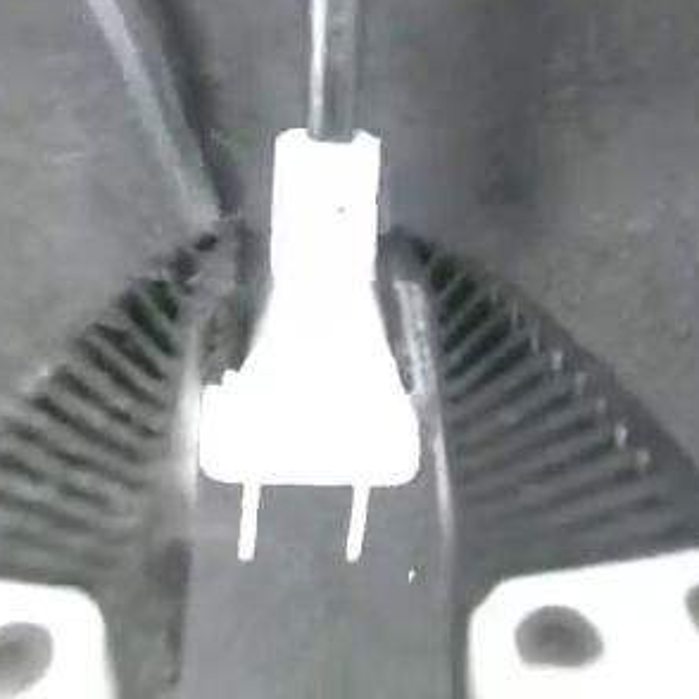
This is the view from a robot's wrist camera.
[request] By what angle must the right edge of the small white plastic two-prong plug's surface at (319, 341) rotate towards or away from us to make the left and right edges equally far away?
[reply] Turn it 2 degrees towards us
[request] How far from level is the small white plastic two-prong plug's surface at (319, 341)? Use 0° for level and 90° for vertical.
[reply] 22 degrees
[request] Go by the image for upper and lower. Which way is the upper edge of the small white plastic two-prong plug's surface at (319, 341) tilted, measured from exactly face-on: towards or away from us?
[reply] Towards
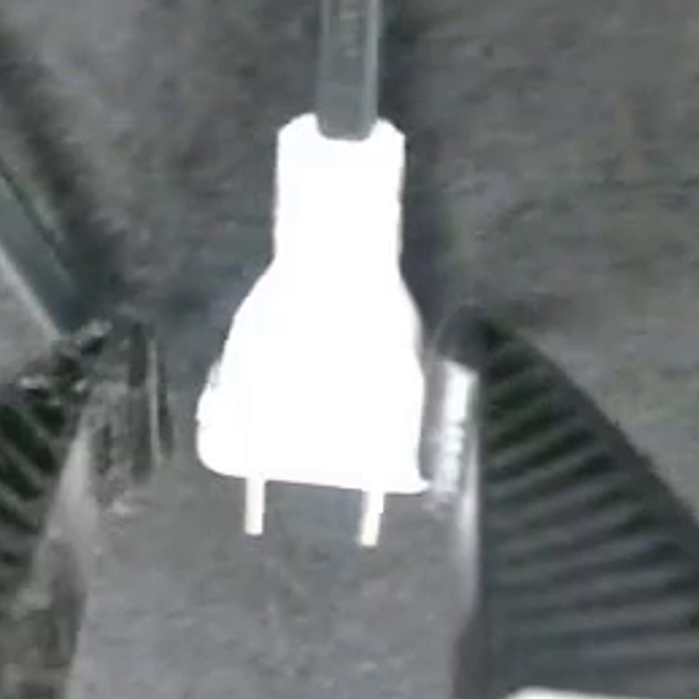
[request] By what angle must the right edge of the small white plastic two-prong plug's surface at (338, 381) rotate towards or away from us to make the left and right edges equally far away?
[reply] Turn it 1 degree towards us
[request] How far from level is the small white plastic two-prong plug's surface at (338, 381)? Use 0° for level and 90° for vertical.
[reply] 17 degrees
